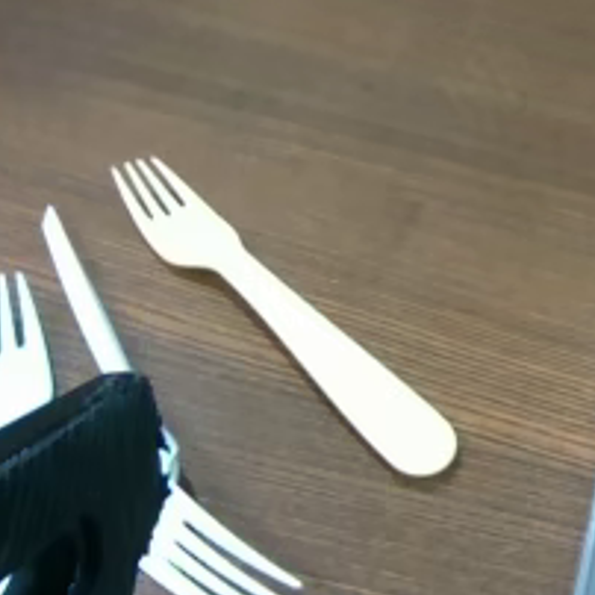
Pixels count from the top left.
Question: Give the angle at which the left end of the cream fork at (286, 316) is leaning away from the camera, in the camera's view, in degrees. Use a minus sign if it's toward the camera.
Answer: 34

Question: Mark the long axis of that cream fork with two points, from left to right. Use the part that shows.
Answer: (120, 163) and (447, 464)

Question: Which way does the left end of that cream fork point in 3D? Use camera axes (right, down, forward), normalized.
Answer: (-0.61, -0.57, 0.54)

